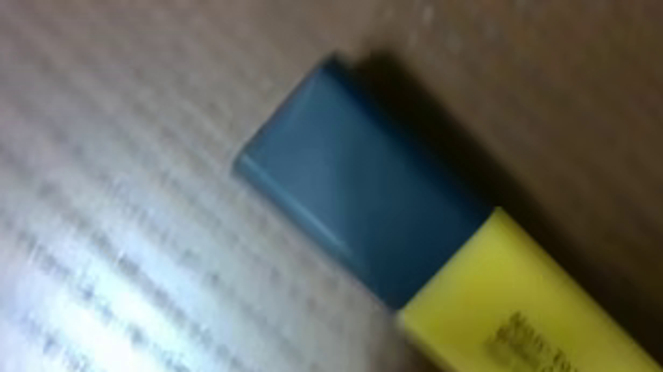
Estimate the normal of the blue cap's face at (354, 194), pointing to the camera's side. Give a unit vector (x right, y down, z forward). [-0.14, 0.04, -0.99]
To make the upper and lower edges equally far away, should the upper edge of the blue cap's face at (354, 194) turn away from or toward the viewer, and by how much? turn it away from the viewer by 3°
